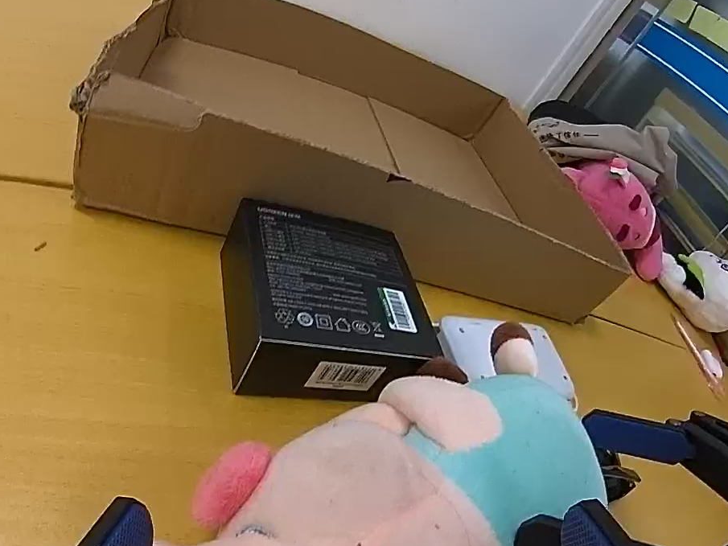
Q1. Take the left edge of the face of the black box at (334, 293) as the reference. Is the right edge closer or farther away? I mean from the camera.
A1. farther away

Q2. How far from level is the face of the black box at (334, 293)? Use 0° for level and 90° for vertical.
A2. 1°

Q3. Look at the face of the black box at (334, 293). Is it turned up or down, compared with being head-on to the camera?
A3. up

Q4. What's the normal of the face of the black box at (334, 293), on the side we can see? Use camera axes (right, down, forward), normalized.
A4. [0.45, -0.67, -0.58]

